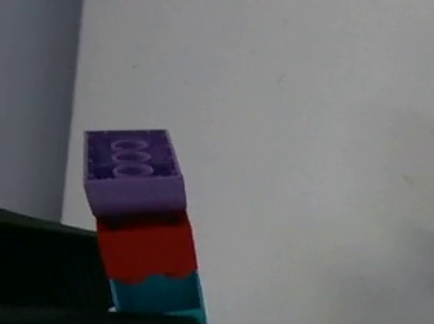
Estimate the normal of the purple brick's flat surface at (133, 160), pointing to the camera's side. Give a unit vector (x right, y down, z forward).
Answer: x=-0.10, y=-0.92, z=-0.38
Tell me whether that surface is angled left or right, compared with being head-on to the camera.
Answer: left
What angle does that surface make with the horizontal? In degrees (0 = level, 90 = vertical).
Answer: 68°
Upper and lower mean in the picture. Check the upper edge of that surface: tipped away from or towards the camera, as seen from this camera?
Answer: away
